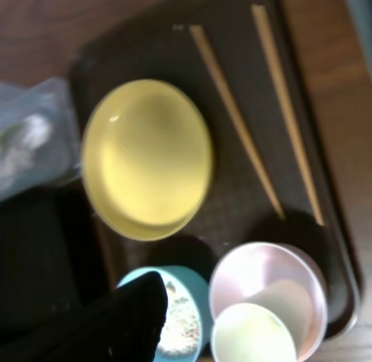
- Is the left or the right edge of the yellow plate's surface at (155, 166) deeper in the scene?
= The left edge.
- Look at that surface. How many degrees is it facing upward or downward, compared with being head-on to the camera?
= 1 degree downward.
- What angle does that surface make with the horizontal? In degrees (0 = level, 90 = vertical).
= 1 degree.
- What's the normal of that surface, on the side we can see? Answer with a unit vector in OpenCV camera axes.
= (-0.63, 0.05, -0.78)
